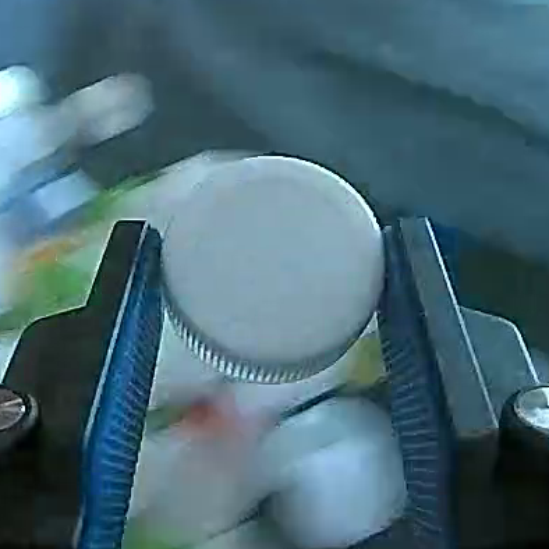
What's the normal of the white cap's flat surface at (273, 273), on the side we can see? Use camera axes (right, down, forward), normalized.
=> (0.00, -0.25, -0.97)
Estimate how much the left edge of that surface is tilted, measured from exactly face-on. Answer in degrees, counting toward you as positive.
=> 0
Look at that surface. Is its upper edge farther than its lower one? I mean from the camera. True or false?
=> True
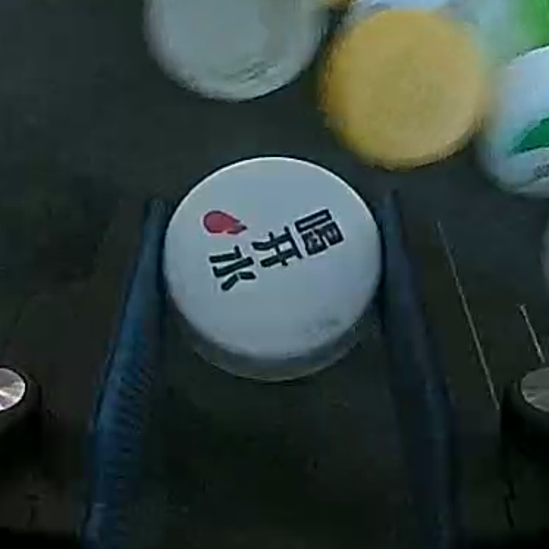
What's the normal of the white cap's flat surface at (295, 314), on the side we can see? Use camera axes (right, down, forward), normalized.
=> (0.05, -0.46, -0.89)
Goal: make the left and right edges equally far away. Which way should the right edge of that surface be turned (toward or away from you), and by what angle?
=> Turn it toward me by 4 degrees
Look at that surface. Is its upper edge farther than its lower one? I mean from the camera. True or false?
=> True
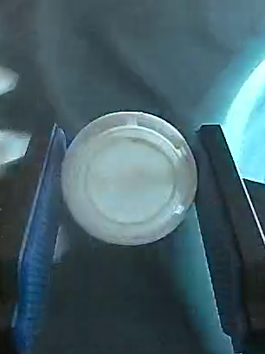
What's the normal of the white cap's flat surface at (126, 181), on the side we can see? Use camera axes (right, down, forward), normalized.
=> (-0.06, -0.01, -1.00)
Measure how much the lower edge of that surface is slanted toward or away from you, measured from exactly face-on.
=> 0 degrees
